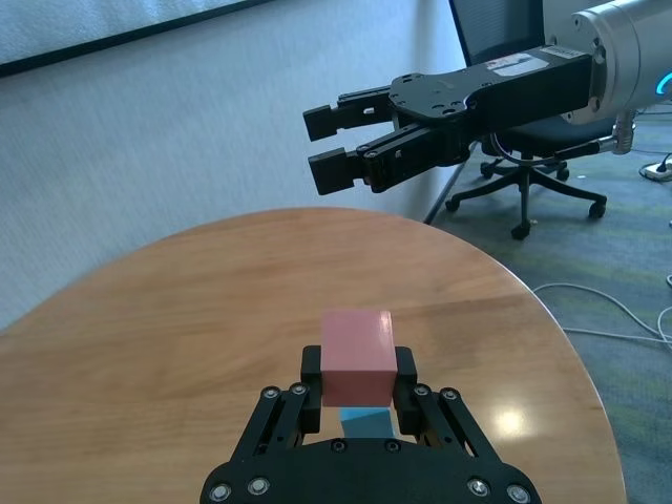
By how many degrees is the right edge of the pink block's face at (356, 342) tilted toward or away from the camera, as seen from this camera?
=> 4° away from the camera
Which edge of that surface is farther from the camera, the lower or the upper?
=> The upper edge
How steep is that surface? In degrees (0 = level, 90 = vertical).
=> 12°
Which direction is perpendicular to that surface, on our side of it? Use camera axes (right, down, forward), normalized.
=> [0.01, -0.75, -0.66]
